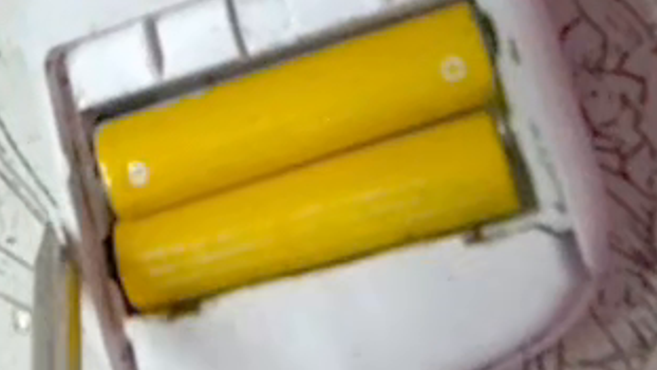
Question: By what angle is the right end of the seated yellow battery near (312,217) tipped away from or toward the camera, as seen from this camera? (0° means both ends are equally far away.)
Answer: toward the camera by 7 degrees

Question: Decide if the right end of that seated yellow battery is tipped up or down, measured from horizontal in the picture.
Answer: up

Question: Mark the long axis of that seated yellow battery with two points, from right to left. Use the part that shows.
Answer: (512,153) and (118,279)

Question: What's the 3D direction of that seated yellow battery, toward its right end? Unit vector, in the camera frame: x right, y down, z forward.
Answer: [0.95, -0.30, -0.11]

